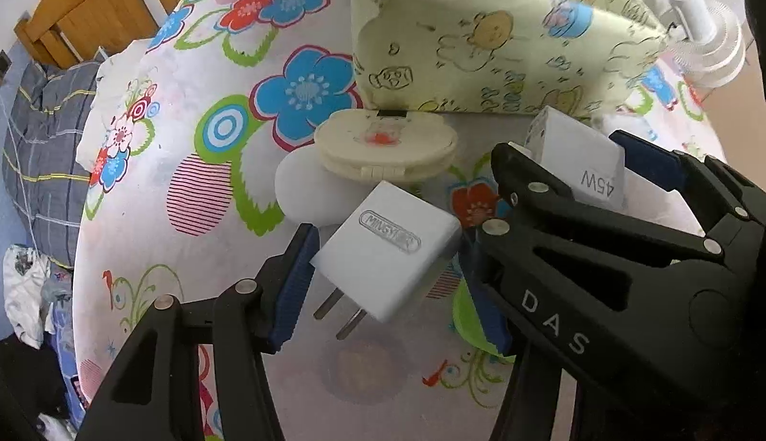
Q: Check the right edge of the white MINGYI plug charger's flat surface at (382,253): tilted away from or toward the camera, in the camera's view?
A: toward the camera
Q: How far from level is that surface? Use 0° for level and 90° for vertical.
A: 16°
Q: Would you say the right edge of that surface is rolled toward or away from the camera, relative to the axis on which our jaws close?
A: toward the camera
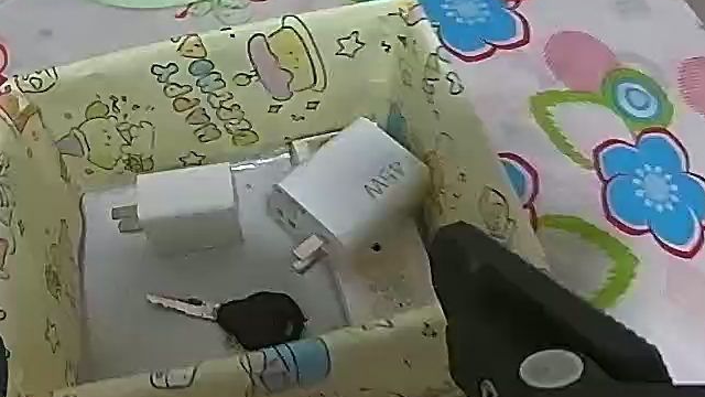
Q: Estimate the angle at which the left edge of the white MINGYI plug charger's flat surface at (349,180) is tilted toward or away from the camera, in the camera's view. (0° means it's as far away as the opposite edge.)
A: toward the camera by 5°
